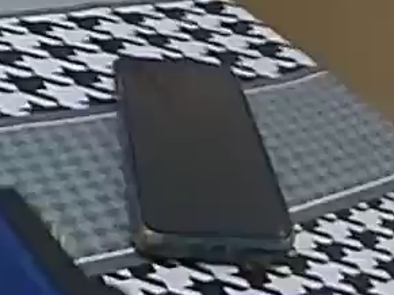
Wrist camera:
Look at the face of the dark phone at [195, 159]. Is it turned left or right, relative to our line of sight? right
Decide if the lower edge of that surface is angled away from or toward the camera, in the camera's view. toward the camera
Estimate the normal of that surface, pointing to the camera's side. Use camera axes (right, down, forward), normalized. (0.22, -0.84, -0.50)
